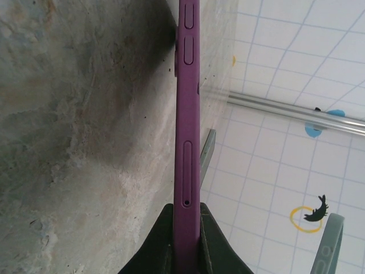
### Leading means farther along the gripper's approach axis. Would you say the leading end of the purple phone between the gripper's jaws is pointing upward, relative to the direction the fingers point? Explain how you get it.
Ends: upper x=188, y=0; lower x=186, y=273
Axis, lower to upper (right, down, forward): [0.01, -0.98, 0.19]
Fingers: [0.00, -0.46, 0.89]
Result: yes

